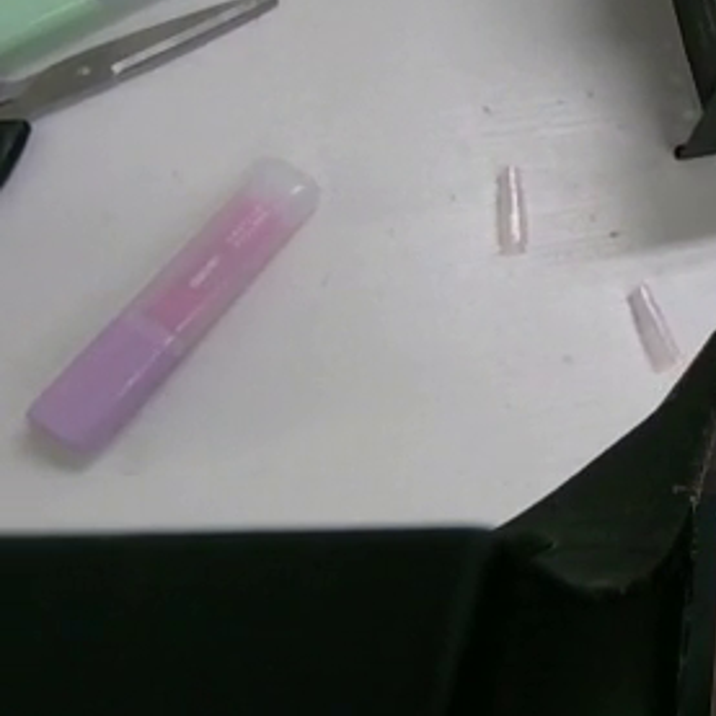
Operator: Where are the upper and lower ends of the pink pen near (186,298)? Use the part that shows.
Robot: (299,171) and (59,440)
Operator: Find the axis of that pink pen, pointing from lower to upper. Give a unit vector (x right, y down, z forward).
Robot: x=0.56, y=-0.81, z=0.15
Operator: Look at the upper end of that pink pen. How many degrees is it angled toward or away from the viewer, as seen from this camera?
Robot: away by 7°
